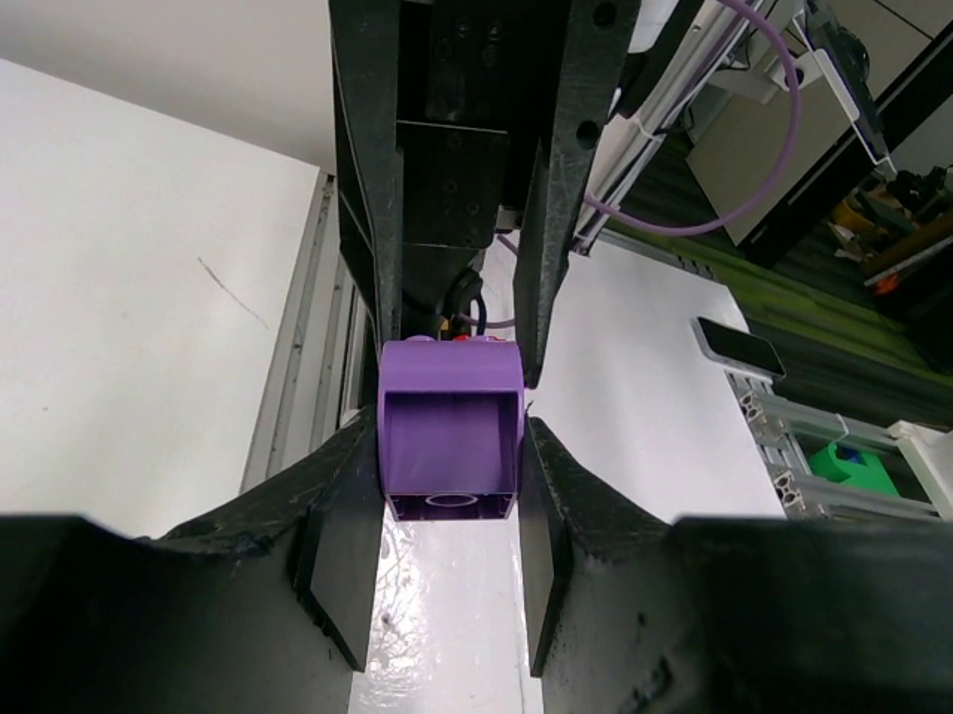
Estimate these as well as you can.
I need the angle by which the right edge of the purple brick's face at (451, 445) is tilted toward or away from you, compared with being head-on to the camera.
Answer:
toward by 4°
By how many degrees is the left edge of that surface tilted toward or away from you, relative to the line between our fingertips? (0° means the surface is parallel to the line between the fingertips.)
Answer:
away by 1°
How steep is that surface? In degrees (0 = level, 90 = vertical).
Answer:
38°
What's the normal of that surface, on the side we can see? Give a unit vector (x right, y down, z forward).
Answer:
[-0.03, -0.24, -0.97]
